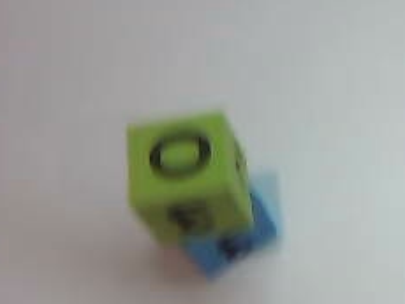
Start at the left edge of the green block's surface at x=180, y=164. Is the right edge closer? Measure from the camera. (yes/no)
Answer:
Yes
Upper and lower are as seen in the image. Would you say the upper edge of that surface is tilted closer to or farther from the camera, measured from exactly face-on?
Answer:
Farther
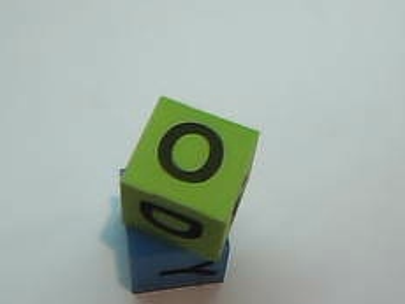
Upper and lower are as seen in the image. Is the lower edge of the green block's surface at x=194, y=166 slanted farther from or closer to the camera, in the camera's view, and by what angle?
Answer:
25 degrees closer
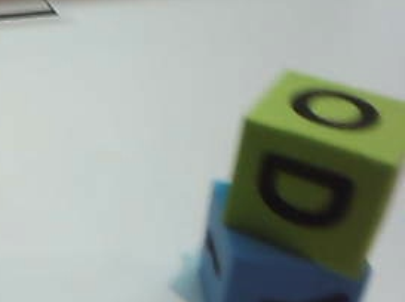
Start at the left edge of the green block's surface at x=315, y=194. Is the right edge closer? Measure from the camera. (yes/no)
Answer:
Yes
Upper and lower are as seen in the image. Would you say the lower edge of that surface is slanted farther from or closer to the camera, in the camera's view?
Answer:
Farther
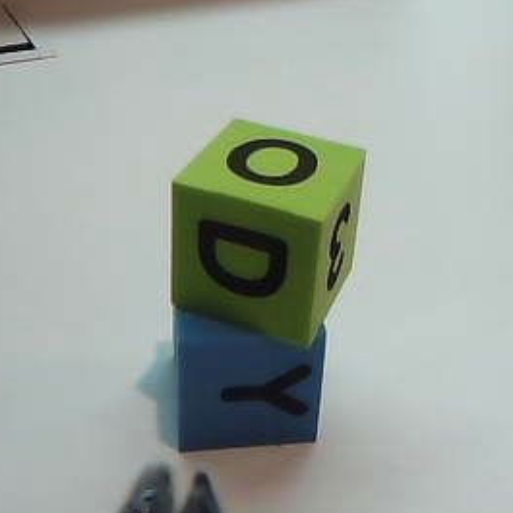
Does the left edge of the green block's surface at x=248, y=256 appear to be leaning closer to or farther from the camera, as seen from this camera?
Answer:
Farther
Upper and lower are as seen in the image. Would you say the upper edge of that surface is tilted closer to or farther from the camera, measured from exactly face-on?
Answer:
Closer
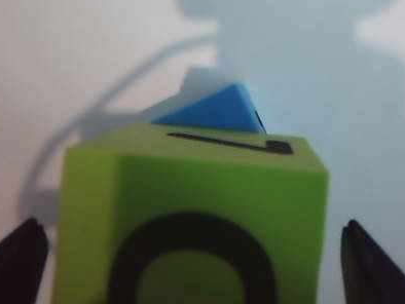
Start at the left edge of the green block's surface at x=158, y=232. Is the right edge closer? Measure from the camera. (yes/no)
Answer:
Yes
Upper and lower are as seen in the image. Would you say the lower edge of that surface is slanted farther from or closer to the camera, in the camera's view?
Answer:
Farther
